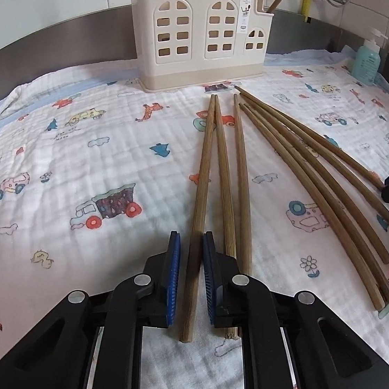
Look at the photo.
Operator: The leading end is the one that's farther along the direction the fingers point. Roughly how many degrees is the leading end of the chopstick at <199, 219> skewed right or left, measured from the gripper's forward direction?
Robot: Right by 9 deg
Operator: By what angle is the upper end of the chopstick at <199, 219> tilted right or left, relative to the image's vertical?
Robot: Right by 7 deg
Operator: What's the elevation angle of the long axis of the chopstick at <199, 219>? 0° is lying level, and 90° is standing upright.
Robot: 1 deg
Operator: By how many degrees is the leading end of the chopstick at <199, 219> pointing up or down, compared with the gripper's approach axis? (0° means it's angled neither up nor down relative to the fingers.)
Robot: Up by 37 deg
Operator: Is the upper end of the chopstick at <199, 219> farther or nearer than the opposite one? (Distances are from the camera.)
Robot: Farther
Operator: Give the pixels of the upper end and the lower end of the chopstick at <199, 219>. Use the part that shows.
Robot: <212, 94> and <183, 342>
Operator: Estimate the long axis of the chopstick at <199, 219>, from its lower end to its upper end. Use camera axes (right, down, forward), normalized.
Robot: [0.11, -0.81, 0.57]
